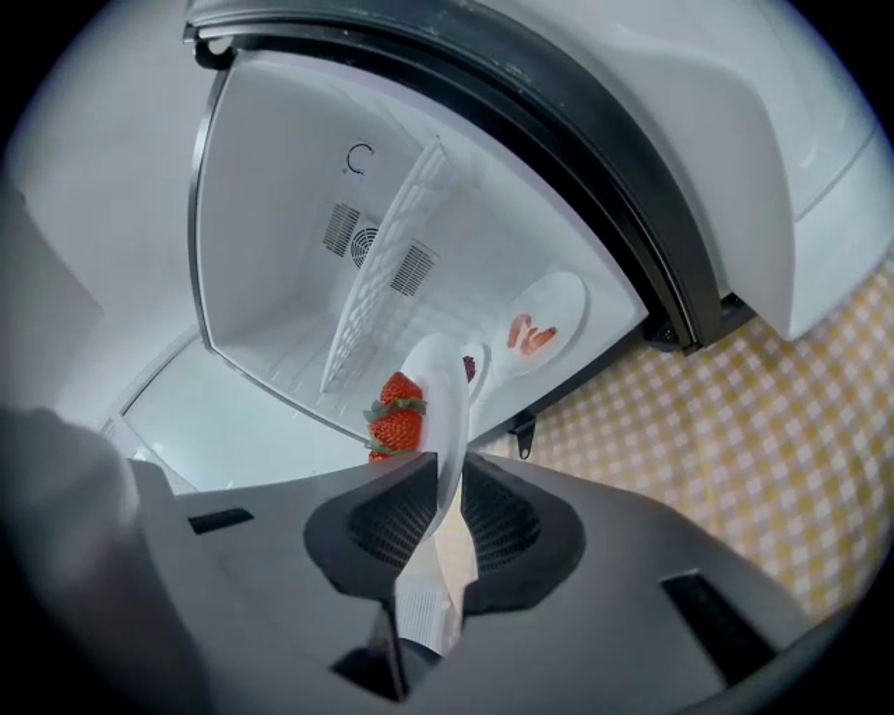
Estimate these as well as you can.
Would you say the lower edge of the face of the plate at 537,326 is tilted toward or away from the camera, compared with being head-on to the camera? Toward.
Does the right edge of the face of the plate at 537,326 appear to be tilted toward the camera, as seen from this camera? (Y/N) Y
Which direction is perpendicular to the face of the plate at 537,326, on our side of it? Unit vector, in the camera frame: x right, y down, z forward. [-0.85, -0.41, -0.33]
